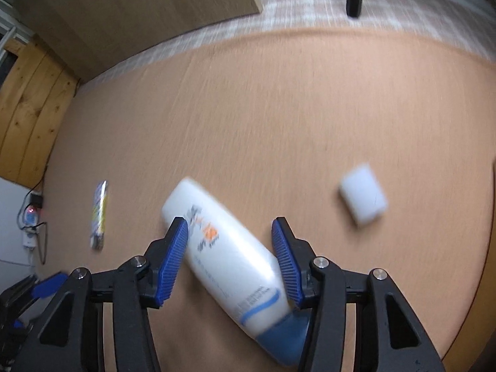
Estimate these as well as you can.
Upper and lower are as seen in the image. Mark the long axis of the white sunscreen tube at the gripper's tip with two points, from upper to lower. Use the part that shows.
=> column 179, row 181 and column 302, row 359
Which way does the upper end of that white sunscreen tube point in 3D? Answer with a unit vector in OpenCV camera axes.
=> (-0.57, -0.67, 0.48)
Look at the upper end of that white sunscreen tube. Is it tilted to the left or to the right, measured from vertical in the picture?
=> to the left
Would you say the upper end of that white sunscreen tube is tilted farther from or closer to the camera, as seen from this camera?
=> farther from the camera
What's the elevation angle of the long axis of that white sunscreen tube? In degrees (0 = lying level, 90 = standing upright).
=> 4 degrees
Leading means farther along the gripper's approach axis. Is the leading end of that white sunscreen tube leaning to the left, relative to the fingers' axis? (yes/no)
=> yes
